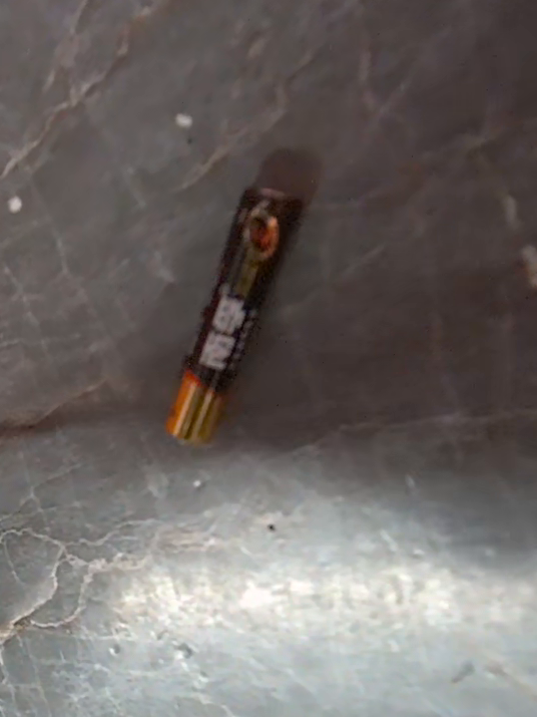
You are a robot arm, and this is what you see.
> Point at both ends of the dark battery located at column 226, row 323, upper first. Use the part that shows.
column 274, row 190 and column 183, row 441
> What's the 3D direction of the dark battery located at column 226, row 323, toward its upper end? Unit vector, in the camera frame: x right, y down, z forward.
[0.34, -0.91, -0.24]
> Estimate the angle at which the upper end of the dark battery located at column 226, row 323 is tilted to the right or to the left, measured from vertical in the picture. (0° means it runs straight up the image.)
Right by 20°
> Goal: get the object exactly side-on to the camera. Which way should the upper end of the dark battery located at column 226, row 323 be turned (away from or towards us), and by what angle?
Turn it away from us by 13°
